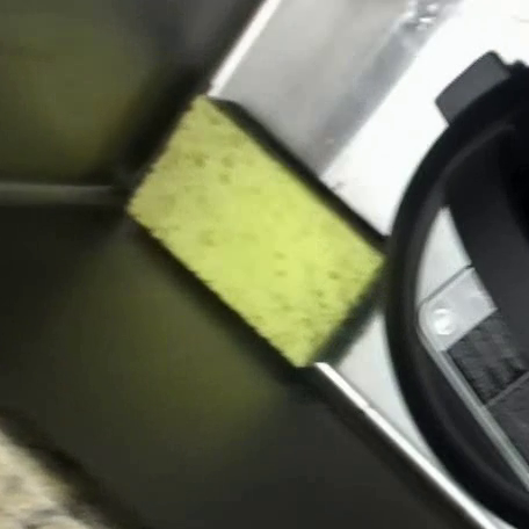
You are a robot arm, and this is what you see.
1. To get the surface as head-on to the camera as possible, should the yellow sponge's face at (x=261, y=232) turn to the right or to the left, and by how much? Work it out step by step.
Normal (right, down, forward): x=-0.59, y=0.01, z=-0.80
Result: Turn it 37° right
